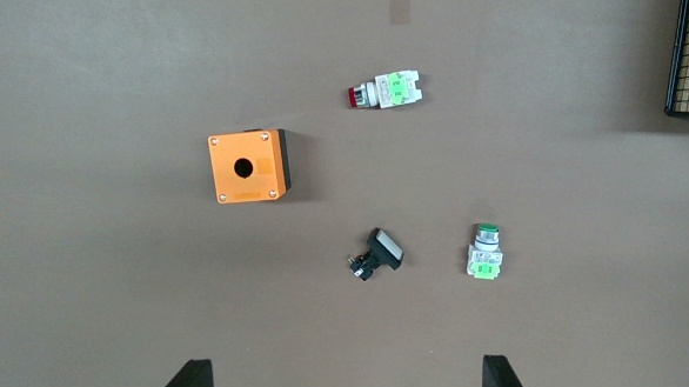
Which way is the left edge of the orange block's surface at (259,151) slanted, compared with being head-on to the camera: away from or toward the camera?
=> Away.
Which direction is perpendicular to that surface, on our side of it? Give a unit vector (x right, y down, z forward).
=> x=-0.10, y=0.19, z=-0.98
